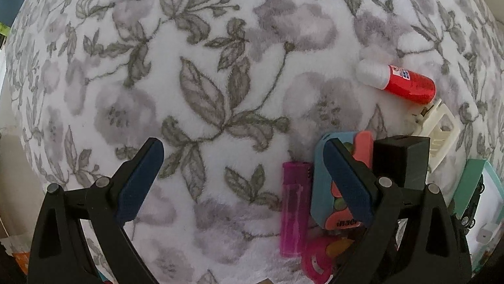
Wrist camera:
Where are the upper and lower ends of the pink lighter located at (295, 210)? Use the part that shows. (297, 161) and (290, 257)
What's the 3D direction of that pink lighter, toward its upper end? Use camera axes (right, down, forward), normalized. [-0.01, -1.00, -0.09]
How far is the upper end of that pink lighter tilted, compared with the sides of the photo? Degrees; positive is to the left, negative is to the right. -4
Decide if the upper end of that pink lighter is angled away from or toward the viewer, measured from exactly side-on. toward
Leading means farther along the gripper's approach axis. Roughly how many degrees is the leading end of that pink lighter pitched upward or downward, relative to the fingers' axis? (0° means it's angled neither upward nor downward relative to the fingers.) 63 degrees up
